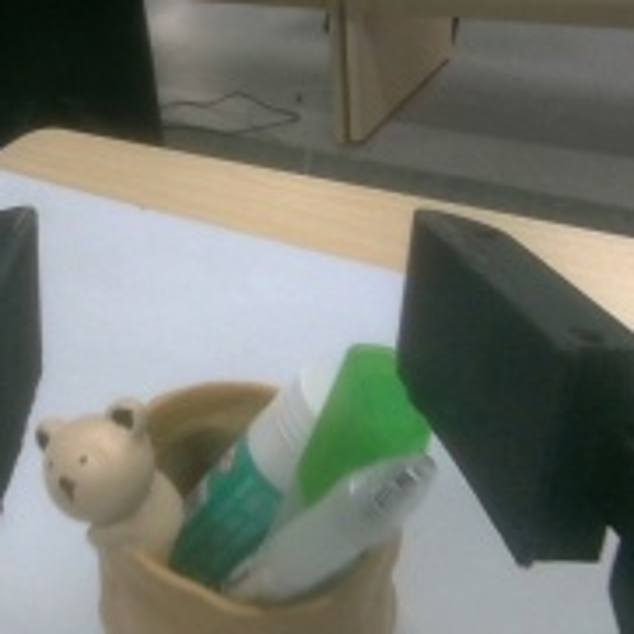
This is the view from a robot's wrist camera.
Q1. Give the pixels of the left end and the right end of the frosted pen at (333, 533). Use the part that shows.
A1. (233, 603) and (431, 463)

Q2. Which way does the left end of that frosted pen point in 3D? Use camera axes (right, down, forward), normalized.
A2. x=-0.37, y=0.50, z=0.79

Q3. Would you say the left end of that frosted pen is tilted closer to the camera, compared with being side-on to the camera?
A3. no

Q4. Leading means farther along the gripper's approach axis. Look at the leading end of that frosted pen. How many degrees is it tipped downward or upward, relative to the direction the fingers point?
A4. downward by 56°

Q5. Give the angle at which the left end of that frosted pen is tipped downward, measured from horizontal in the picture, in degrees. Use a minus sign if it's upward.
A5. 35

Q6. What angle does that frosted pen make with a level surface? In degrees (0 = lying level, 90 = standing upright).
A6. 61°

